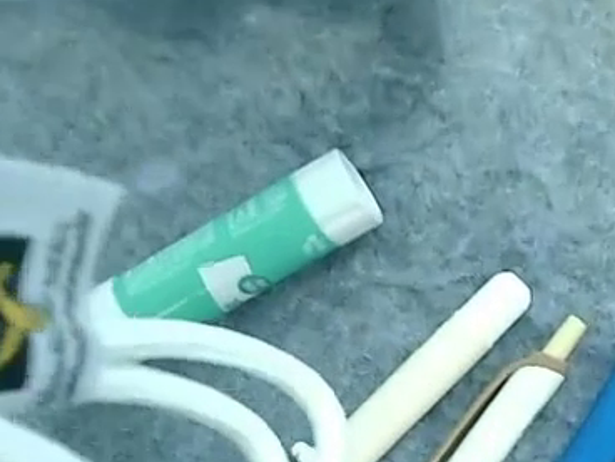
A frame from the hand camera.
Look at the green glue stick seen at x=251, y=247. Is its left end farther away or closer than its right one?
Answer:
farther away
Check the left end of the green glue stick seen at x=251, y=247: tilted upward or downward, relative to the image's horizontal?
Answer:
down
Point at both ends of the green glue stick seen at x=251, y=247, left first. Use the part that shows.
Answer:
x=128, y=320 and x=365, y=181
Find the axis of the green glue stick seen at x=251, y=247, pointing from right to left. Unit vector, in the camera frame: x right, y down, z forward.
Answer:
[-0.83, 0.52, 0.18]
